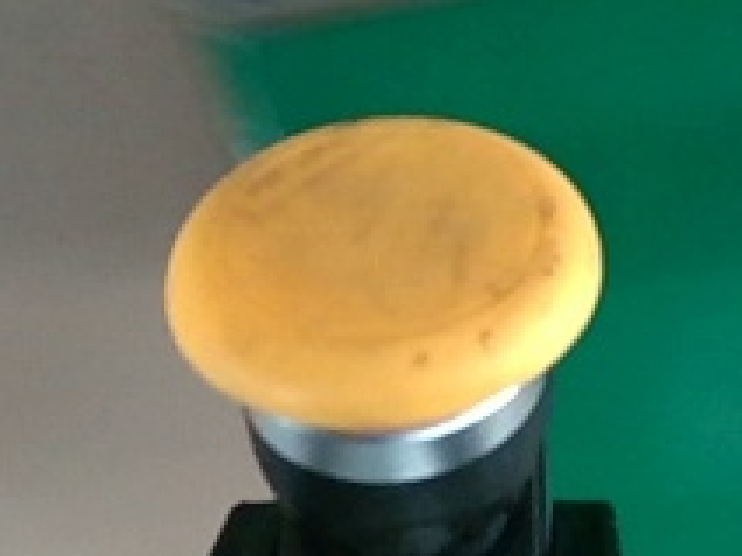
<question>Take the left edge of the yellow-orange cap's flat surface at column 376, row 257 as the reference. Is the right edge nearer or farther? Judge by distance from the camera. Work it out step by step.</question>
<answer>Normal (right, down, forward): (-0.14, -0.69, -0.71)
Result: Nearer.</answer>
